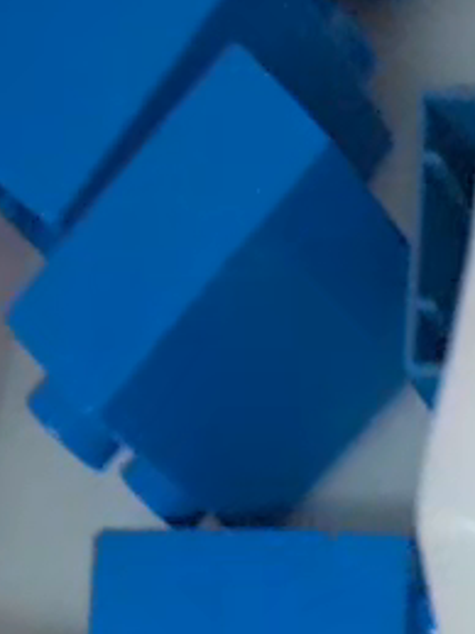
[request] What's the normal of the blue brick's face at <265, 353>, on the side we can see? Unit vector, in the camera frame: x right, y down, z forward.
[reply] [0.53, 0.51, -0.68]
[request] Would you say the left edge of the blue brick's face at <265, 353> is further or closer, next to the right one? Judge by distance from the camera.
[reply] Closer
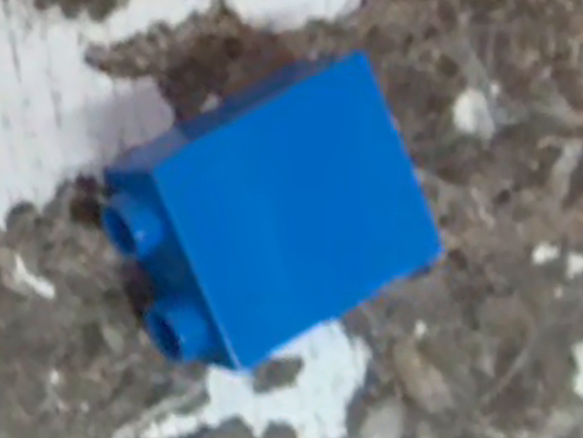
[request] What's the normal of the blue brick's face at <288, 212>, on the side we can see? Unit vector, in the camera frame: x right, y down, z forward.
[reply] [0.56, 0.01, -0.83]
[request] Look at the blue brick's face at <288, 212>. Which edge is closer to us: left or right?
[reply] Left
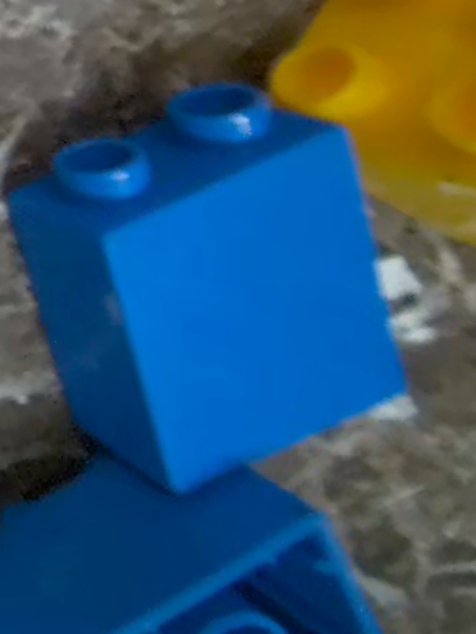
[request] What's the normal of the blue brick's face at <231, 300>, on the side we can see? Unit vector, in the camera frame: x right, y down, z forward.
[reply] [0.69, 0.37, -0.62]
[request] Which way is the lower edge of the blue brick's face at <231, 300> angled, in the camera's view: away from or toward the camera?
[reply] Away
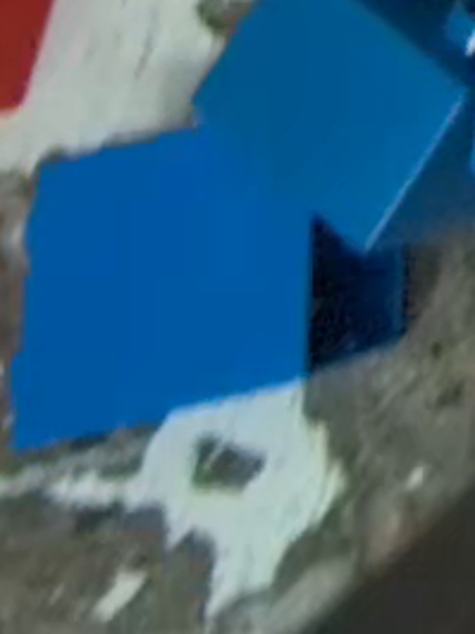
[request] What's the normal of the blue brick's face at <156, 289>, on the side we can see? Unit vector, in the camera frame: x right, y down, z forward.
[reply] [-0.69, 0.11, -0.72]
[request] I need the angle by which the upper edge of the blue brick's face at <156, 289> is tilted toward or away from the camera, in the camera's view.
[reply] Toward by 7°
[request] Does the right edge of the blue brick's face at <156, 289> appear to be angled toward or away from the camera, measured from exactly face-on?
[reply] Toward
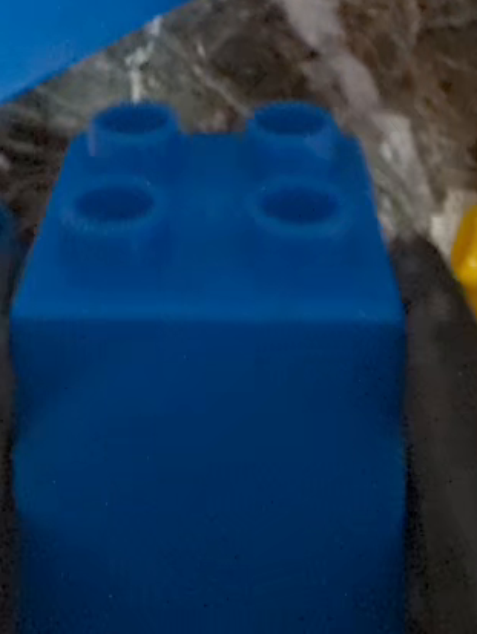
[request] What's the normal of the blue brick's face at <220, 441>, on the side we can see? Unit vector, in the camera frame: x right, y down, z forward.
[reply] [0.00, 0.39, -0.92]
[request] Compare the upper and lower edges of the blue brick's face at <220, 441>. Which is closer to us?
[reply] Upper
